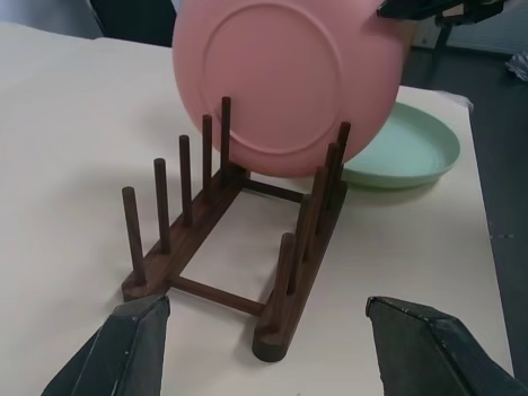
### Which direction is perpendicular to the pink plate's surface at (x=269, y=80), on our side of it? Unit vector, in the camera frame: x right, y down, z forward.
x=-0.29, y=0.53, z=-0.80

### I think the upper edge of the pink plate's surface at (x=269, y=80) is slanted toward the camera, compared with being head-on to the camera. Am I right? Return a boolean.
true

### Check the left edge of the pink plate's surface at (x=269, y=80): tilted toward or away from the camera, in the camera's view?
away

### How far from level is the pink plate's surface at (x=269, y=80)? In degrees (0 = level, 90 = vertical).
89 deg

